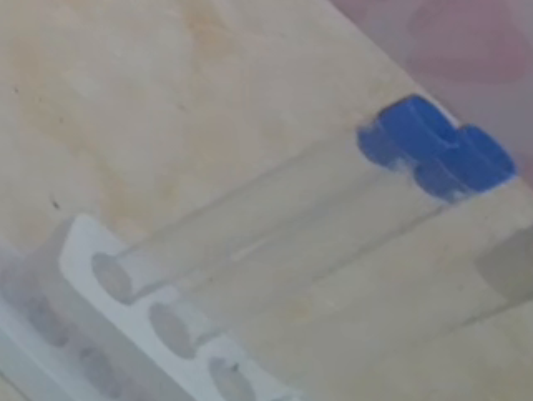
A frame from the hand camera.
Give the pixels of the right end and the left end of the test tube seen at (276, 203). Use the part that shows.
(446, 114) and (122, 285)
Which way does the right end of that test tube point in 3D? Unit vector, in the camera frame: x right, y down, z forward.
[0.69, -0.47, -0.55]
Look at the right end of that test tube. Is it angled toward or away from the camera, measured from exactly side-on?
toward
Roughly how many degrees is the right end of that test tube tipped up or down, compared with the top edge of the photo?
28 degrees up
